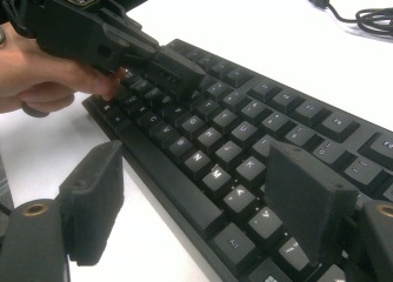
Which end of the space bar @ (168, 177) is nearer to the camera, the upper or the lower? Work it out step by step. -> Ends: upper (122, 127); lower (216, 229)
Axis, lower to upper (right, down, forward): x=-0.62, y=-0.50, z=0.61
Result: lower
